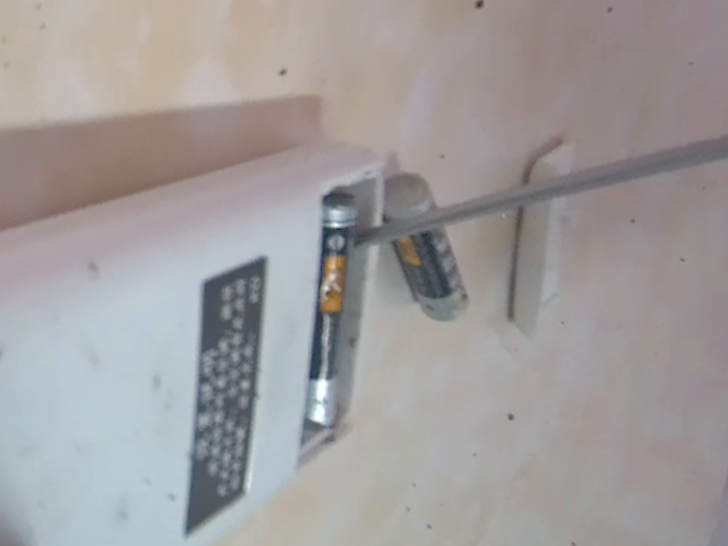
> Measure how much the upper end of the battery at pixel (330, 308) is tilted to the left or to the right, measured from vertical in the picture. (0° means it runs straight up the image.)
To the right by 5 deg.
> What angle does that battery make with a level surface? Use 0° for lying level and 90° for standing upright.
0 deg.
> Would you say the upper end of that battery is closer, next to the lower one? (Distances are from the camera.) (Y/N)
Y
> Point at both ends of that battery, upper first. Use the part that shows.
(340, 189) and (320, 429)
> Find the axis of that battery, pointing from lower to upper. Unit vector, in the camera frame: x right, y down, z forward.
(0.10, -0.94, -0.33)
